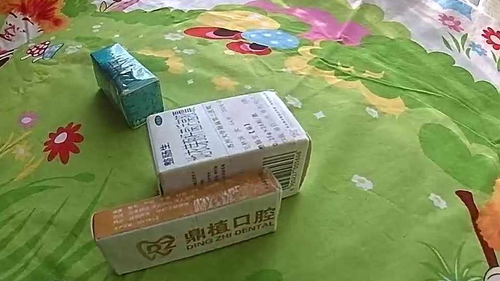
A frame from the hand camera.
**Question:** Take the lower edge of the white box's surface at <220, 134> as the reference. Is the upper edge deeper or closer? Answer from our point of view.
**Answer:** Deeper

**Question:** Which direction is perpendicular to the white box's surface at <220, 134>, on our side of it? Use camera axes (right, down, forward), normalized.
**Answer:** x=0.02, y=-0.73, z=-0.68

